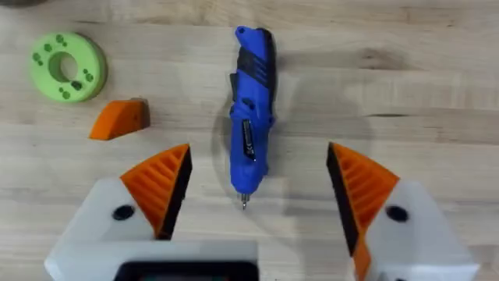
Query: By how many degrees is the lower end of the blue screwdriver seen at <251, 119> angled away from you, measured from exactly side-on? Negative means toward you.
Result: 3
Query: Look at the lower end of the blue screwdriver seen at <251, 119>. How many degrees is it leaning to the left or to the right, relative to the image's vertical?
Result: 5 deg to the left
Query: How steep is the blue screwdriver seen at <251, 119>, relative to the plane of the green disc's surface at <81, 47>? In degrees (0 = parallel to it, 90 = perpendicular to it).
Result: 4 deg
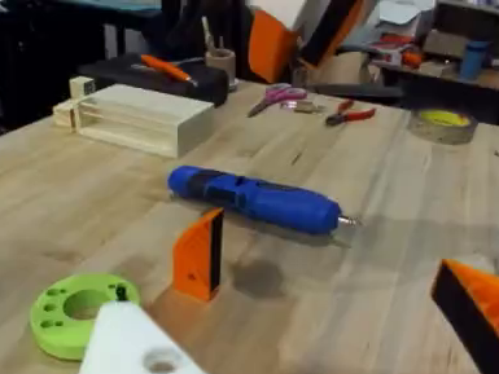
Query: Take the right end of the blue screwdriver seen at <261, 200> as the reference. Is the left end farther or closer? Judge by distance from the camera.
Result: farther
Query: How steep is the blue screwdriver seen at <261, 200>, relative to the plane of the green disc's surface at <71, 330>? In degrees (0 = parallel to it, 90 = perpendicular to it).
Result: 2 deg
